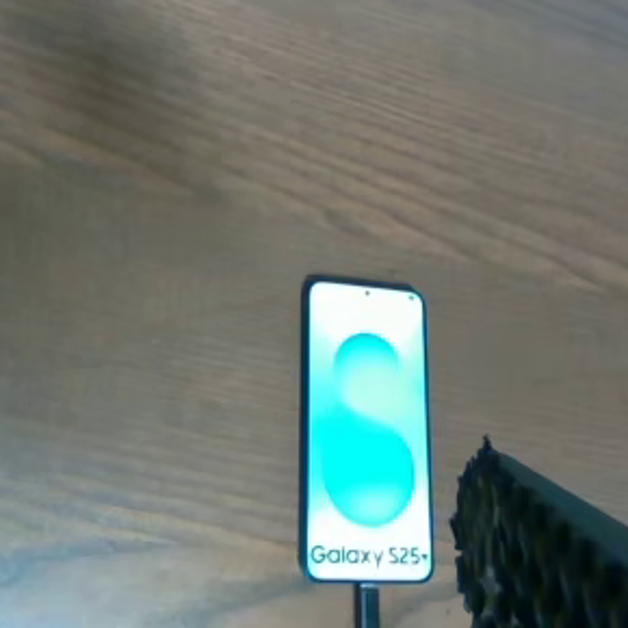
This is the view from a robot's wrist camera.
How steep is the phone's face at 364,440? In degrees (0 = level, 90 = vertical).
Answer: 1 degree
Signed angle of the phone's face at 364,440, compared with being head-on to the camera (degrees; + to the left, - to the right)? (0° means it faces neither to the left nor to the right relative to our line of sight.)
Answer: -30
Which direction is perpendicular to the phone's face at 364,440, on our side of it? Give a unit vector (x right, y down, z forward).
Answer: x=0.45, y=-0.15, z=-0.88
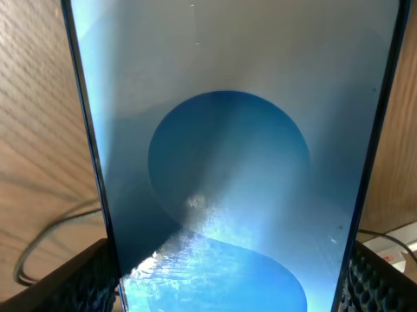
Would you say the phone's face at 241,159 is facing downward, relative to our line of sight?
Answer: Yes
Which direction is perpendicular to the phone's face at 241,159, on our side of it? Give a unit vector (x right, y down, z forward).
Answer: x=-0.07, y=0.37, z=-0.93
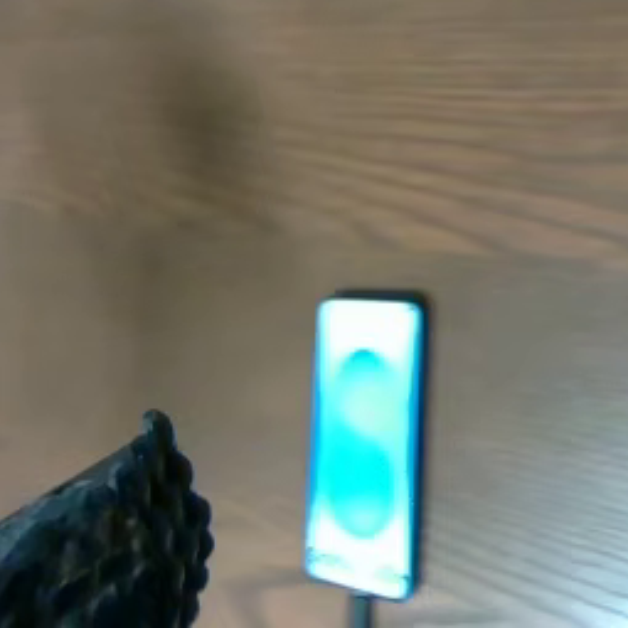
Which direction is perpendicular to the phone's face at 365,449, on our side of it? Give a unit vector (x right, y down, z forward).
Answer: x=-0.72, y=0.00, z=-0.69
